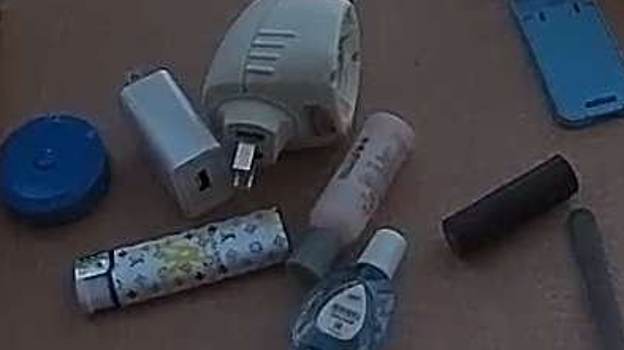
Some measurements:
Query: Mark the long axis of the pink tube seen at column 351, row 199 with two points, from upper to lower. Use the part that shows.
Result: column 399, row 118 and column 302, row 279
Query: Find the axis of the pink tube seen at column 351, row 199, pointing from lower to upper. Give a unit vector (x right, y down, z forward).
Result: (0.49, -0.79, 0.37)
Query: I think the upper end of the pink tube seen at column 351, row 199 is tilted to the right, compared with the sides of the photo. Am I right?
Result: yep
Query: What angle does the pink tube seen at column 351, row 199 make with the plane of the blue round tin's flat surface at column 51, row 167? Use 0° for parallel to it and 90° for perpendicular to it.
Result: 5 deg
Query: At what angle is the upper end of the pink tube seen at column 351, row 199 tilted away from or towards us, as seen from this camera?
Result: 22 deg away from us
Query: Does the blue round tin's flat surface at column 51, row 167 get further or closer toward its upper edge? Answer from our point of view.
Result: further
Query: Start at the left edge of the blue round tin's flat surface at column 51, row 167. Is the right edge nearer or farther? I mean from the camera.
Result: nearer
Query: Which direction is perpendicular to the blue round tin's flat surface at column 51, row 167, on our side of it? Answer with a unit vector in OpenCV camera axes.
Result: (-0.08, -0.56, -0.83)
